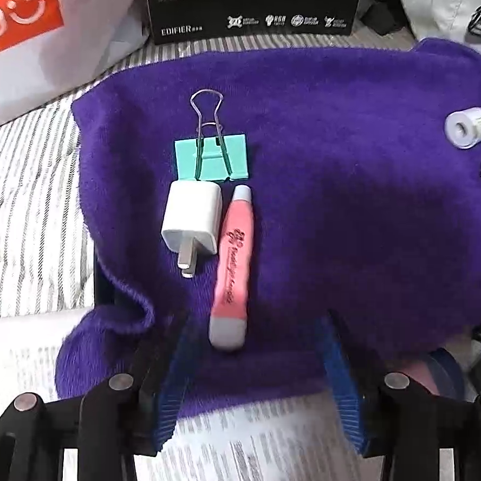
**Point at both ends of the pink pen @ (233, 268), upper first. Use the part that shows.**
(243, 185) and (224, 351)

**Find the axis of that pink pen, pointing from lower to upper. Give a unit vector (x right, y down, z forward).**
[0.10, -0.88, 0.46]

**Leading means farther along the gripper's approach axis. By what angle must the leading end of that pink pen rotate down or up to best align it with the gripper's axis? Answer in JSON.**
{"turn": "down", "degrees": 46}

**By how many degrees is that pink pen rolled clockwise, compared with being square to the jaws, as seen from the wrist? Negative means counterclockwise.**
6

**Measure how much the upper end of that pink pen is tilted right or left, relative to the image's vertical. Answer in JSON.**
{"direction": "right", "degrees": 7}

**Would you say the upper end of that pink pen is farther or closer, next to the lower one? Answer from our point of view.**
farther

